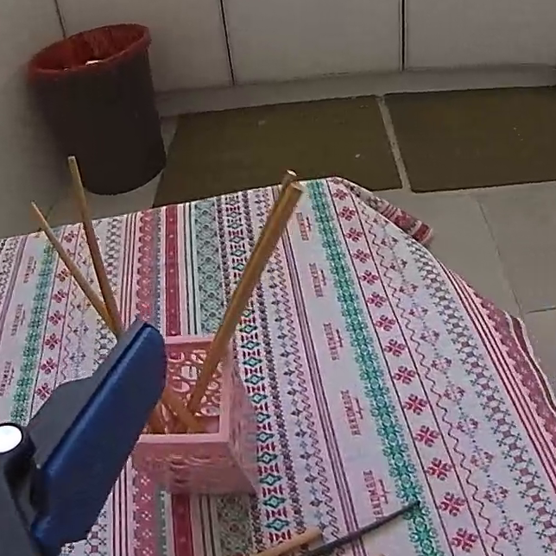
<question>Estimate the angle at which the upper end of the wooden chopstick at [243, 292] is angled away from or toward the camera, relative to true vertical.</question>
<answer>away by 6 deg</answer>
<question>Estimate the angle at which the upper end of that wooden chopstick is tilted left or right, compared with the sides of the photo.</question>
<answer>right by 25 deg</answer>
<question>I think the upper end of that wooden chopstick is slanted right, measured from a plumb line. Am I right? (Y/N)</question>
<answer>Y</answer>
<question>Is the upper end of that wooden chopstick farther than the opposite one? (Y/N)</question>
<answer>N</answer>
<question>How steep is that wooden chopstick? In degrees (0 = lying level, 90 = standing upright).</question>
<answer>55 deg</answer>
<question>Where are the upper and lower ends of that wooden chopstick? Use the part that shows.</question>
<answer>[299, 175] and [190, 411]</answer>
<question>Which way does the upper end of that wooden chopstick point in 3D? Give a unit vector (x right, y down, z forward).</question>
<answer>x=0.39, y=-0.79, z=-0.48</answer>
